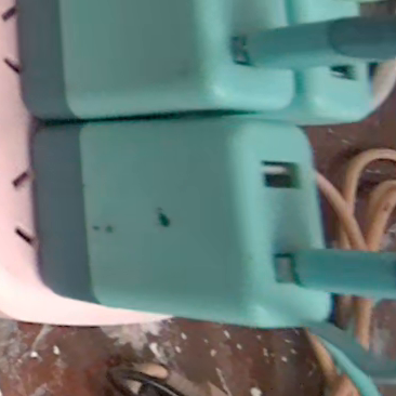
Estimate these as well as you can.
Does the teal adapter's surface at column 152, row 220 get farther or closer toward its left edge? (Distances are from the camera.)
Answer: farther
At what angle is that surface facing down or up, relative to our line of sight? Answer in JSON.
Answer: {"direction": "down", "degrees": 1}
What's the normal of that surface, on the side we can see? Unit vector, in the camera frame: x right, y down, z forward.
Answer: (-0.48, 0.00, -0.88)
